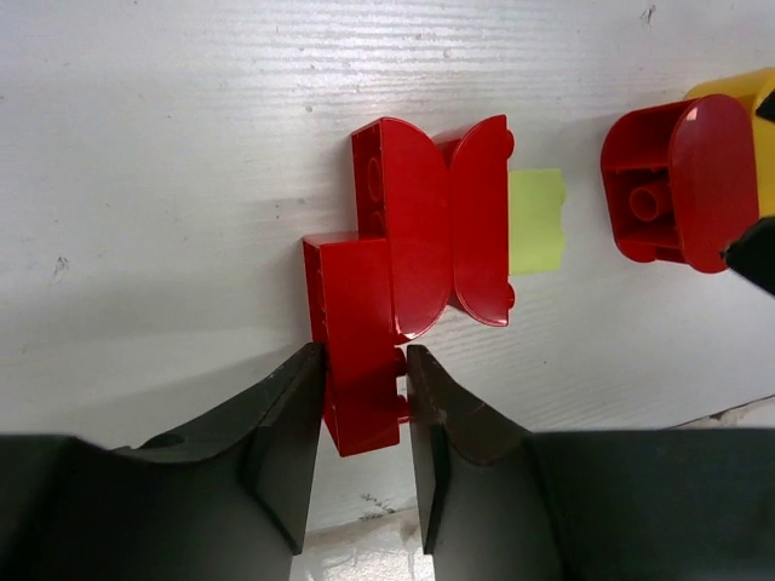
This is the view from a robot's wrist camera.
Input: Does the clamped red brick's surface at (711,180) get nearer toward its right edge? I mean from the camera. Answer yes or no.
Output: no
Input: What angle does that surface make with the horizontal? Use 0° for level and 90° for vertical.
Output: 1 deg
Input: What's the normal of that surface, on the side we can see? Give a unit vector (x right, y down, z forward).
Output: x=0.31, y=0.17, z=-0.94
